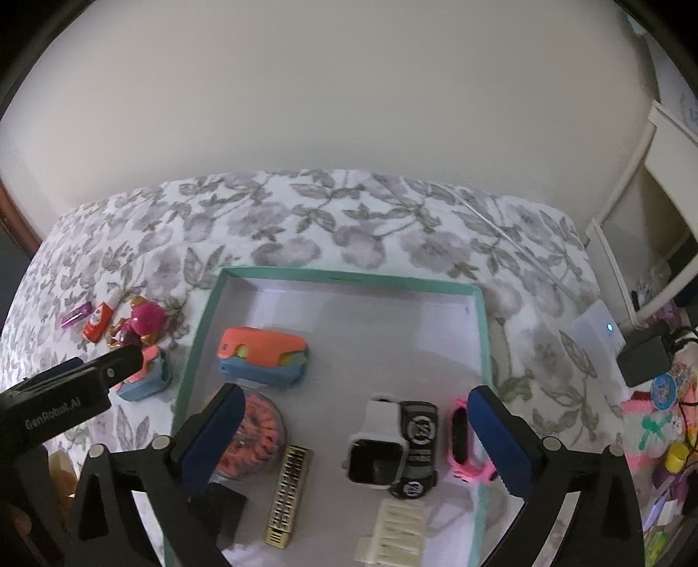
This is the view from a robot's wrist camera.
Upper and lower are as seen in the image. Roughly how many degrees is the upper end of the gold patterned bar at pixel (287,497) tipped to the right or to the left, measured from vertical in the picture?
right by 15 degrees
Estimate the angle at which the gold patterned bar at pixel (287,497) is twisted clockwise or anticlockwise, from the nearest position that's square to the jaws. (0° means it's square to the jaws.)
clockwise by 18 degrees
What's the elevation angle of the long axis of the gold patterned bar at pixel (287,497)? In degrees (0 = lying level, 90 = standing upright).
1 degree
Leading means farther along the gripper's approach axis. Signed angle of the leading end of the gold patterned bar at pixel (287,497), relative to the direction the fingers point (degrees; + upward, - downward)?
45
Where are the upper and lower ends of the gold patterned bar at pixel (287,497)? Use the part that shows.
(300,446) and (274,547)
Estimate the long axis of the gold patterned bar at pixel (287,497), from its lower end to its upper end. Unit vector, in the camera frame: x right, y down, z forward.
[0.23, -0.80, 0.55]
